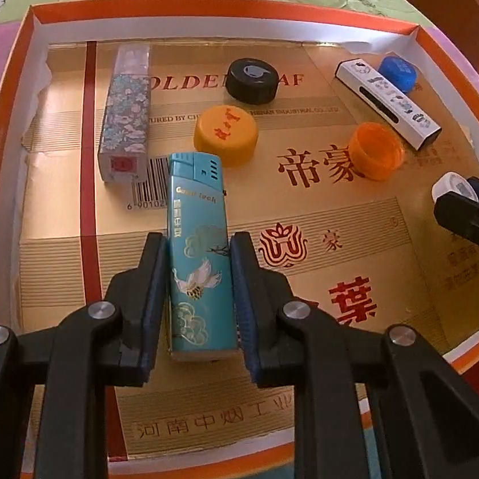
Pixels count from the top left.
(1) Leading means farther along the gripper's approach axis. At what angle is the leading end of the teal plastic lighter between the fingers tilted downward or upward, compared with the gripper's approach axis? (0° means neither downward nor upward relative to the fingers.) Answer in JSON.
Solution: {"direction": "up", "degrees": 38}
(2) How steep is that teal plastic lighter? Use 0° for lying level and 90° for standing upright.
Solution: 2 degrees
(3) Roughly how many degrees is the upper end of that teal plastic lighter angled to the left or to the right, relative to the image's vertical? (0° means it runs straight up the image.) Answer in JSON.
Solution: {"direction": "left", "degrees": 4}
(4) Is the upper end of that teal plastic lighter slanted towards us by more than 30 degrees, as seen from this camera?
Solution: no
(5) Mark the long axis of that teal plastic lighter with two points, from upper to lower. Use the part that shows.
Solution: [193, 152] and [206, 360]
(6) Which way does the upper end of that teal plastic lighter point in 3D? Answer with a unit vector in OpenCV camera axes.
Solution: x=-0.11, y=-0.92, z=0.37
